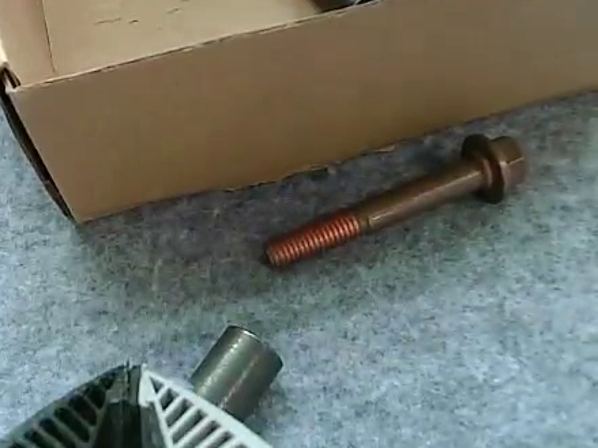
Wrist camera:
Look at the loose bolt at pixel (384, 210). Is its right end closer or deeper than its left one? Deeper
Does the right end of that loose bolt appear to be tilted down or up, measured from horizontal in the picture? Up
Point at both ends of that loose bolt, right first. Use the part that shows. (523, 154) and (265, 258)
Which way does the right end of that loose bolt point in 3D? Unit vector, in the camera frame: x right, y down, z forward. x=0.91, y=-0.37, z=0.19
